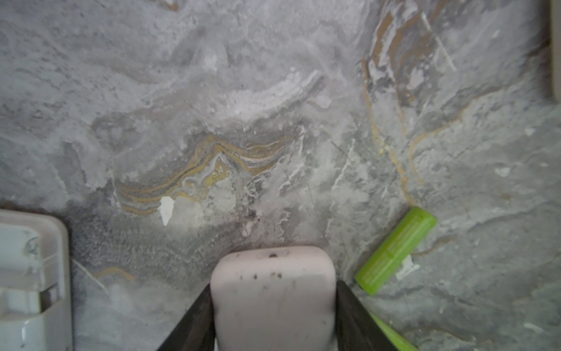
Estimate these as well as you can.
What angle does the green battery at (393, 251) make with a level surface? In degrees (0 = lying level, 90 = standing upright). 0 degrees
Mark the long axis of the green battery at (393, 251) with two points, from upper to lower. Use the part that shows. (427, 212) and (361, 288)
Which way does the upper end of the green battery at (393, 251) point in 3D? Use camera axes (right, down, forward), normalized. x=0.62, y=-0.78, z=-0.08
